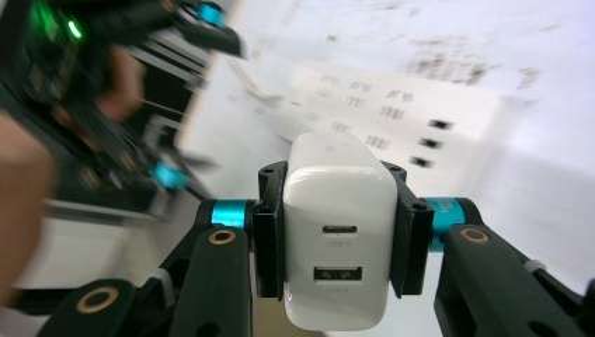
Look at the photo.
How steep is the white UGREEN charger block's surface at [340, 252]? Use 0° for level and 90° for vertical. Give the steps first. Normal (right, down, forward): [-0.01, 0.26, -0.96]
Up: [-0.70, -0.26, -0.66]
Result: 55°
